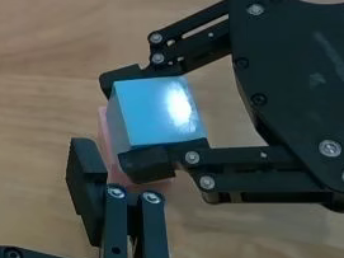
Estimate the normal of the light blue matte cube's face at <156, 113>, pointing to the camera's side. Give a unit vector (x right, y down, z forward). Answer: (0.16, -0.46, -0.87)
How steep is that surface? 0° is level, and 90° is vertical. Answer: 3 degrees
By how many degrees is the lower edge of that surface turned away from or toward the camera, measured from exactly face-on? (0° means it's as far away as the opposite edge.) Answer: toward by 29 degrees
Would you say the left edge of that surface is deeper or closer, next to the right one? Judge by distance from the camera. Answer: closer
